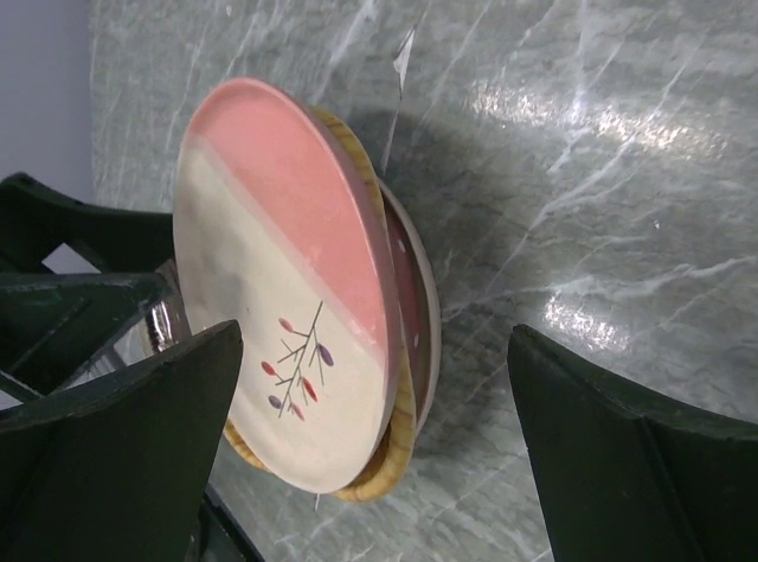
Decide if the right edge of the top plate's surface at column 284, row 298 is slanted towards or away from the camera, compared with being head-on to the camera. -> Towards
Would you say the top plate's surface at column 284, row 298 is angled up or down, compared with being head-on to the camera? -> Down
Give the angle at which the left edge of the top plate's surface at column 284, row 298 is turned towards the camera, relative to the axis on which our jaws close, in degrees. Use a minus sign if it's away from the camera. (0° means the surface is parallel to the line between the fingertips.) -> -46
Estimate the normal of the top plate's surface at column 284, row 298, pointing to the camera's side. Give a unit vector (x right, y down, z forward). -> [-0.74, 0.20, -0.64]
